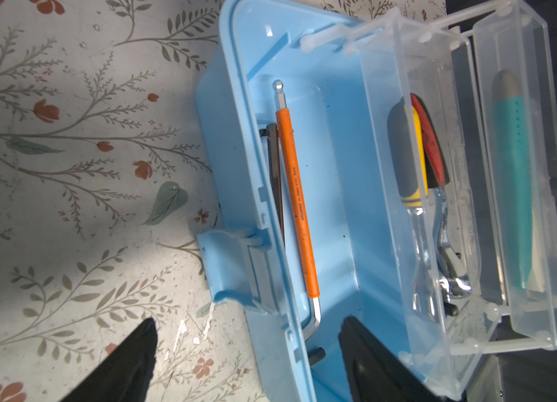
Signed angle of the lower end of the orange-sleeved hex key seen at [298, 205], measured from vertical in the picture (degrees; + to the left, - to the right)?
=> -10
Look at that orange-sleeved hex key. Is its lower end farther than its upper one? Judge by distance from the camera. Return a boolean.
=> True
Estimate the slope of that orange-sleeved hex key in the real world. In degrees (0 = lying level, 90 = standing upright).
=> 4°
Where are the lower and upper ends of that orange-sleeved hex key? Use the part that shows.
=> [321, 339] and [276, 80]
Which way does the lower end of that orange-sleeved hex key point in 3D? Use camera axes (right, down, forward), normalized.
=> [0.19, 0.97, 0.17]
